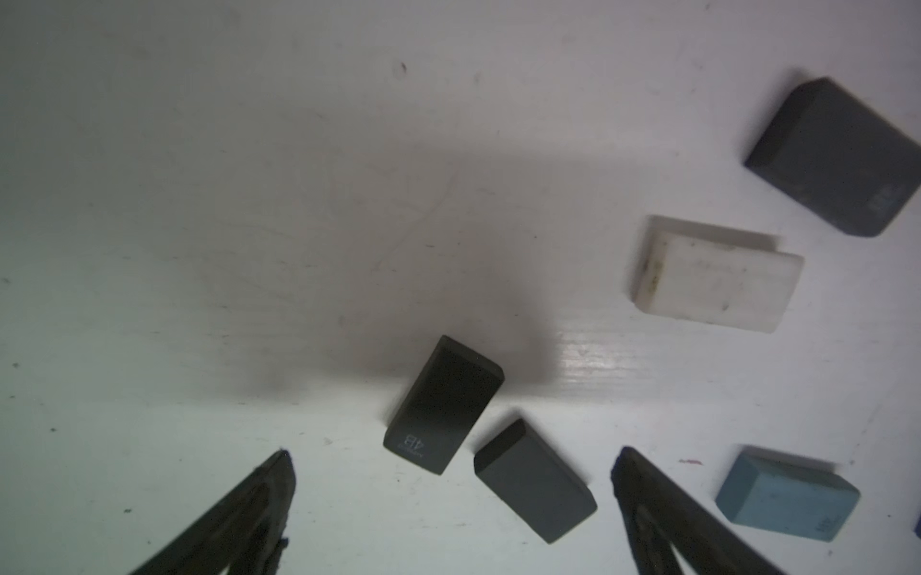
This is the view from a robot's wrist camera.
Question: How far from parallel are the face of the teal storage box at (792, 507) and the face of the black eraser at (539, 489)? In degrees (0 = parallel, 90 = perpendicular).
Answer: 2°

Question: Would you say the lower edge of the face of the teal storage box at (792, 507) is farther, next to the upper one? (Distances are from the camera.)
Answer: yes

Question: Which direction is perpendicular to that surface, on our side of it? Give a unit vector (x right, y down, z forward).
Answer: (0.01, 0.28, -0.96)

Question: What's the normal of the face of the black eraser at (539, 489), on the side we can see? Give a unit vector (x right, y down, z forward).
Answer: (0.03, 0.25, -0.97)

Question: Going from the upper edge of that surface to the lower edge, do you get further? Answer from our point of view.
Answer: yes

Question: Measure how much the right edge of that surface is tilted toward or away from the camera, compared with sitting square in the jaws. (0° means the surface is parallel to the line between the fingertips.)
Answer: away by 1°

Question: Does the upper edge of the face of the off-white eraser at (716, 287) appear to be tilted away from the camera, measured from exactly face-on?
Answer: no

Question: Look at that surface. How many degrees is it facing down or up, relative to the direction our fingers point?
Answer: up by 10°

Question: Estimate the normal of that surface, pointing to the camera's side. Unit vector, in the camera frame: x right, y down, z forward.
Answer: (0.01, 0.30, -0.95)

